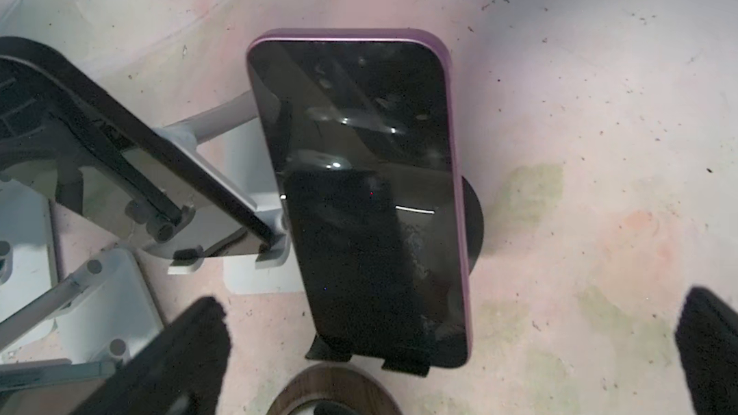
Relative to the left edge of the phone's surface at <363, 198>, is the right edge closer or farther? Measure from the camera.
closer
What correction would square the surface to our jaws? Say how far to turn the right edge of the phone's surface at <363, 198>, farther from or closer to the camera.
turn it 13° farther from the camera
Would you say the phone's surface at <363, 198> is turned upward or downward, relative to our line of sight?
downward
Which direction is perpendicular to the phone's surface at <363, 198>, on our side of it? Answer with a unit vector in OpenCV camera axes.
x=-0.34, y=0.64, z=-0.69
